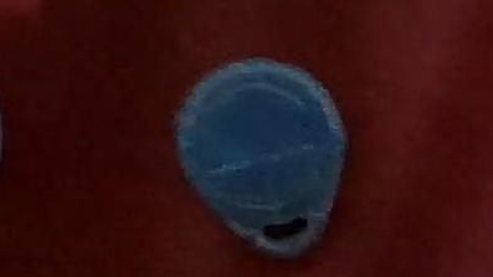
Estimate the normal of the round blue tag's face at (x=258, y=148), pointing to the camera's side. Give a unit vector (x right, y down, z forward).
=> (-0.10, 0.03, -0.99)
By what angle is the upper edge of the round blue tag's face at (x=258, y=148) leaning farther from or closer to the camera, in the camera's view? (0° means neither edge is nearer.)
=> closer by 2°
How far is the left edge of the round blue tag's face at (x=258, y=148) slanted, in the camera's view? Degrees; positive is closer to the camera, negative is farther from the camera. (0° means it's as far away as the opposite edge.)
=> -5
